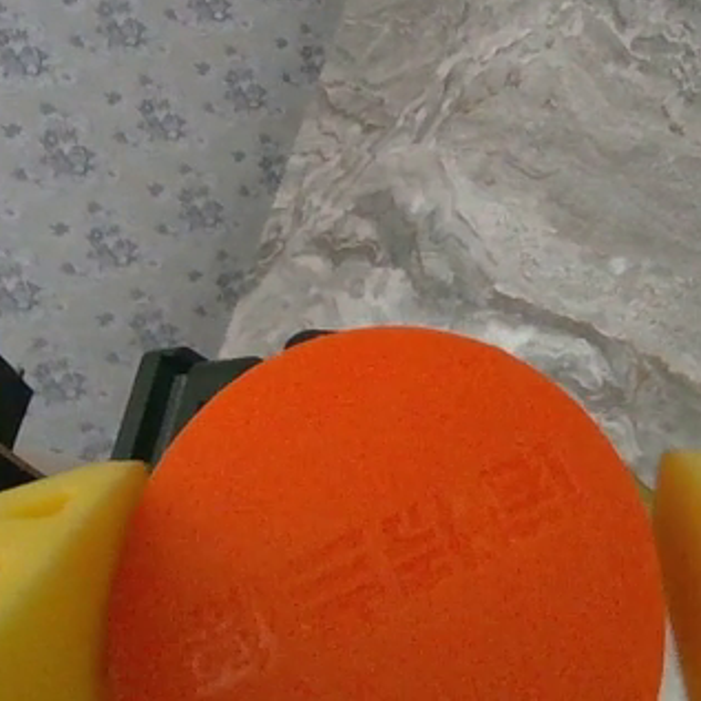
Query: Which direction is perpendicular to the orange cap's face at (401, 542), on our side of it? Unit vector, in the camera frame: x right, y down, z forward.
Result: x=-0.11, y=-0.26, z=-0.96
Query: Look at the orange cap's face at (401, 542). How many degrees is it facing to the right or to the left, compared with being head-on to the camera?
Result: 3° left
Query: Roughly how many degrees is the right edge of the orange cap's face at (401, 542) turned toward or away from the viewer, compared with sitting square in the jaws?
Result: 3° toward
